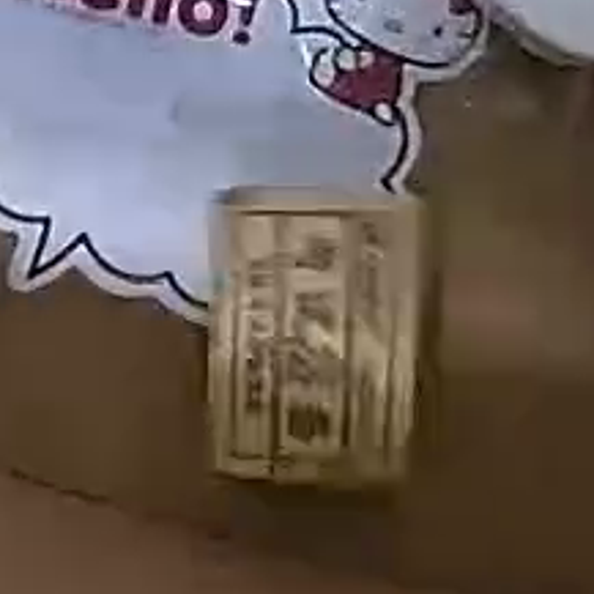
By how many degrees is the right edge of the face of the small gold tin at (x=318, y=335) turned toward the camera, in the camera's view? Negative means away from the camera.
-1
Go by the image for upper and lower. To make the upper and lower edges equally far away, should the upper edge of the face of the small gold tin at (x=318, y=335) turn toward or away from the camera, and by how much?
Turn it 7 deg away from the camera.
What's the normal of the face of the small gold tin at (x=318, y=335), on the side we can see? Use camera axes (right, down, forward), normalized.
(0.01, 0.11, -0.99)
